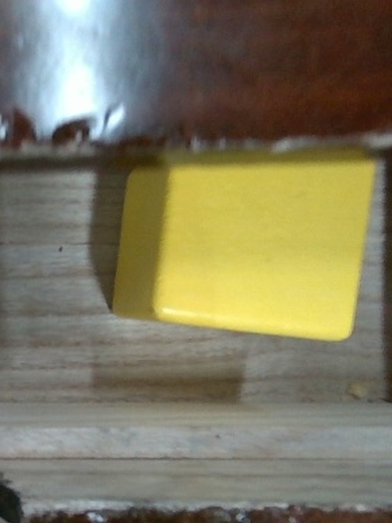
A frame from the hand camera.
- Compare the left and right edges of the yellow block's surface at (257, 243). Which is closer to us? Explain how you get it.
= Normal (right, down, forward): x=0.36, y=-0.08, z=-0.93
Result: Left
